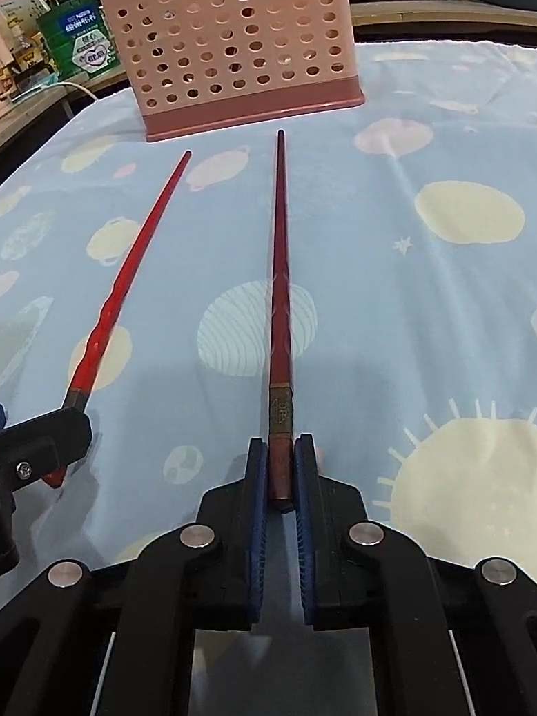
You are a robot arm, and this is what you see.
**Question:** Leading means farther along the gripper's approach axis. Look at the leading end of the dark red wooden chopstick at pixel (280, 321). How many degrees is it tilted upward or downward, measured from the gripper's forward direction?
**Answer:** 36° up

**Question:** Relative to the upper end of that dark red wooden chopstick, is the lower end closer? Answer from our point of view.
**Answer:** yes

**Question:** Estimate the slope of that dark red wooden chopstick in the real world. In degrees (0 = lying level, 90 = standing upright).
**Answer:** 1°

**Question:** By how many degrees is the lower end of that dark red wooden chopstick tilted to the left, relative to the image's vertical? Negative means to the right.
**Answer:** 0

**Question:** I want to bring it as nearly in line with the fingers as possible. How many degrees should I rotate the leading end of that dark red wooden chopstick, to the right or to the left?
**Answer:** 0°

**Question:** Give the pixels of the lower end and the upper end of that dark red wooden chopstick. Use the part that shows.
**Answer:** (280, 511) and (280, 131)

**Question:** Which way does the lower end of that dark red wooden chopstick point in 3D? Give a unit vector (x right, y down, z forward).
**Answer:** [-0.02, 0.80, -0.61]

